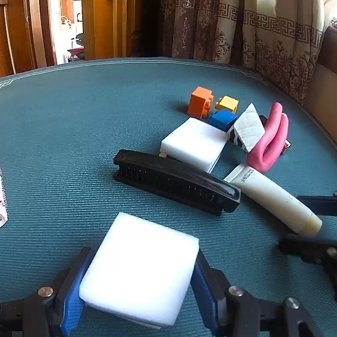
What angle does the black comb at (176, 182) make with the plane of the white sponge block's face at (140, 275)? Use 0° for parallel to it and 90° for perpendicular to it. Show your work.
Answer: Ends: right (238, 205); left (113, 160)
Axis, left to right (right, down, forward): (0.94, 0.32, -0.14)
Other normal: (0.19, -0.73, -0.66)
Result: 2°
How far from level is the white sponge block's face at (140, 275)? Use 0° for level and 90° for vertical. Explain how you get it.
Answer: Normal (right, down, forward): (0.19, -0.73, -0.66)
Up: (0.13, -0.70, -0.70)
Result: 4°
